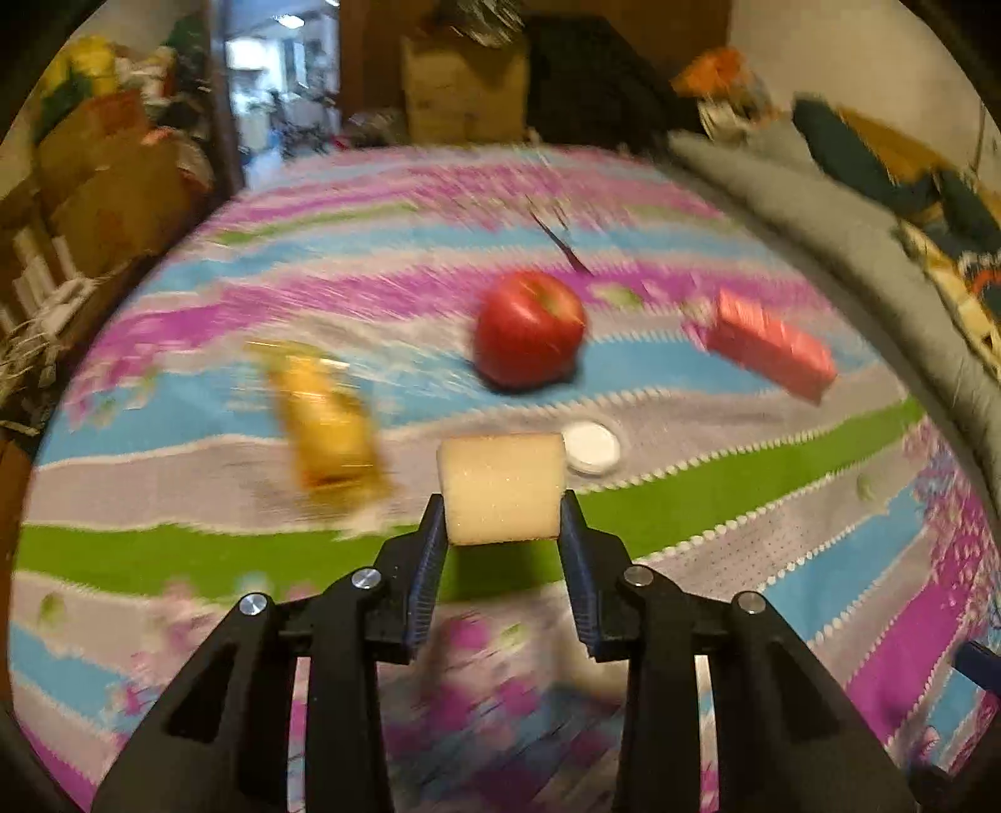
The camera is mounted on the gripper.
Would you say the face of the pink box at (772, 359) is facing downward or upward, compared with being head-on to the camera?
downward
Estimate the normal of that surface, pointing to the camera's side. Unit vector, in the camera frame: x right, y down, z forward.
(-0.45, 0.48, -0.75)
